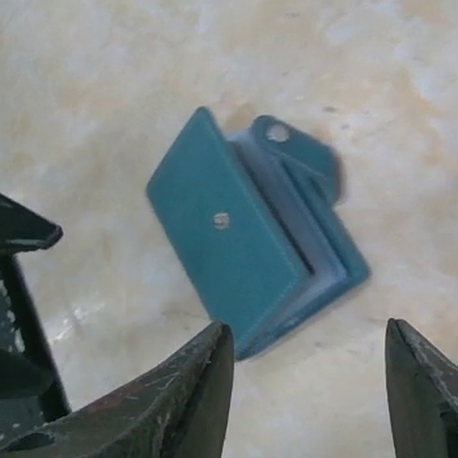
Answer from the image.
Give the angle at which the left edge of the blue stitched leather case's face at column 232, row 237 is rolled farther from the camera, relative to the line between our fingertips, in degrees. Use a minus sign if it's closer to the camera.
41
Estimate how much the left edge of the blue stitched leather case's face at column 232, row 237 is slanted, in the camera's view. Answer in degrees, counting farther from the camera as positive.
50
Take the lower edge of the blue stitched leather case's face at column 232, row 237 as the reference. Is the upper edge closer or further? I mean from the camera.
Closer.
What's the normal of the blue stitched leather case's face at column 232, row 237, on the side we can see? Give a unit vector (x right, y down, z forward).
[-0.77, 0.10, -0.63]
